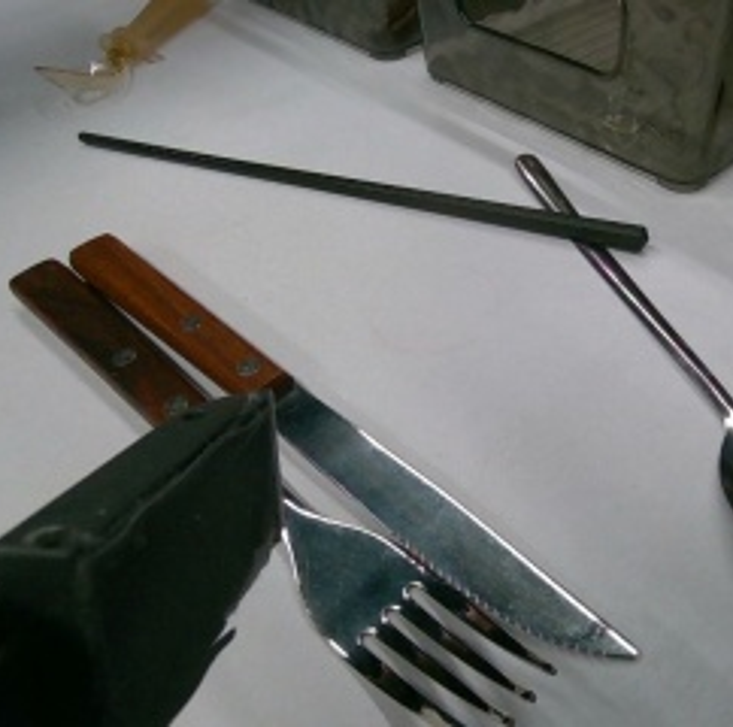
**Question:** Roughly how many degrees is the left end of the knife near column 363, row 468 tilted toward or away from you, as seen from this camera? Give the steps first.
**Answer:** Ends: left column 86, row 239; right column 621, row 678
Axis, right to left (right, down, forward): x=-0.67, y=-0.50, z=0.55
Result: Away from me by 36 deg.

